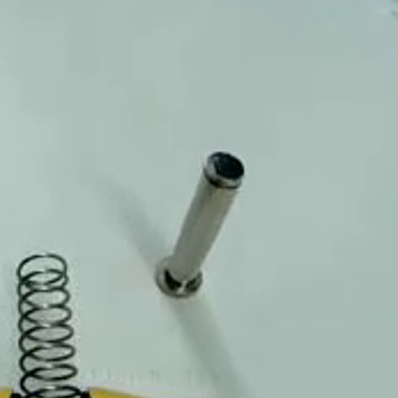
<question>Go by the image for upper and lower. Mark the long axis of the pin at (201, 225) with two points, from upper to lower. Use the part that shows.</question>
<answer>(230, 154) and (169, 295)</answer>
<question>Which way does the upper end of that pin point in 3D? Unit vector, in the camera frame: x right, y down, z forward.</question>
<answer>x=0.25, y=-0.64, z=-0.72</answer>
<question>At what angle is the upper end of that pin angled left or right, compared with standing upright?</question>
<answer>0 deg</answer>
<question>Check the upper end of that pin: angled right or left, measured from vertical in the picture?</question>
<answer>right</answer>
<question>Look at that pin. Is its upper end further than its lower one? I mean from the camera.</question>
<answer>no</answer>
